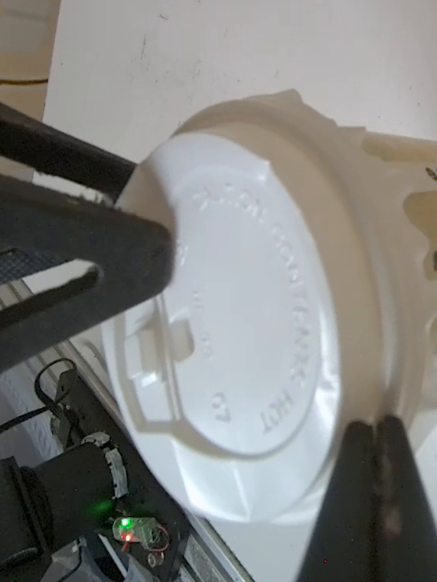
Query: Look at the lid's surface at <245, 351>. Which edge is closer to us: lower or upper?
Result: the upper edge
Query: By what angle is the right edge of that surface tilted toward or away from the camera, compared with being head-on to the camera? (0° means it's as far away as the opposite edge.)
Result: toward the camera by 44 degrees
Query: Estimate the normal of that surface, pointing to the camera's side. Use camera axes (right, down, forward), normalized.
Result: x=-0.71, y=0.21, z=-0.68
